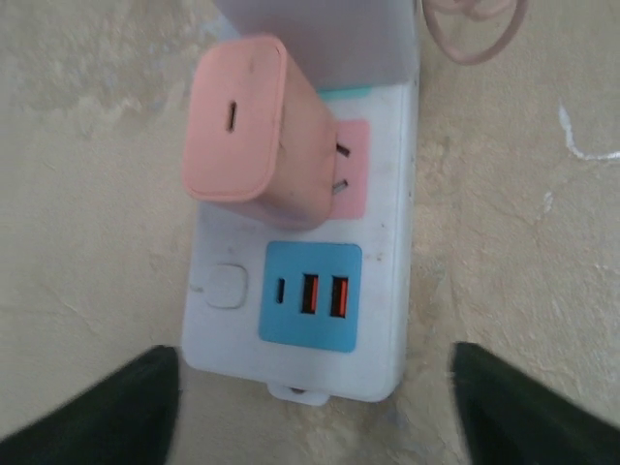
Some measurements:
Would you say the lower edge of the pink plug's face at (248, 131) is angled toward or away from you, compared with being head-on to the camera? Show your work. Normal (right, down, forward): (-0.36, -0.14, -0.92)
Result: Toward
